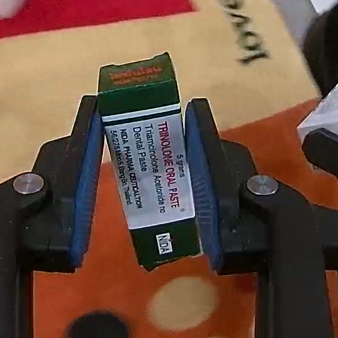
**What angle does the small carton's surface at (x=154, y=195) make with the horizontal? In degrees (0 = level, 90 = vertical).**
46 degrees.

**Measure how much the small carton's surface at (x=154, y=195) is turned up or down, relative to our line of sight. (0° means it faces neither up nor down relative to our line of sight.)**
Down by 37 degrees.

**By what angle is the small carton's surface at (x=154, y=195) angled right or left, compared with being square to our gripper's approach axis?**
0 degrees.

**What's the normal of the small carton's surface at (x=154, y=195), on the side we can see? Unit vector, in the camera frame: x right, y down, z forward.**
[0.08, 0.55, -0.83]

